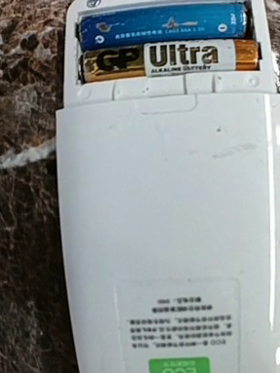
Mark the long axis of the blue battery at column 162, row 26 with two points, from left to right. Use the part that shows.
column 79, row 35 and column 246, row 24
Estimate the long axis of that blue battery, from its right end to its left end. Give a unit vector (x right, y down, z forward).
x=-0.99, y=0.07, z=0.12
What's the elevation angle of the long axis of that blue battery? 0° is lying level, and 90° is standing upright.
5°
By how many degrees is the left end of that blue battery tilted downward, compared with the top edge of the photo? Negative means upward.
4
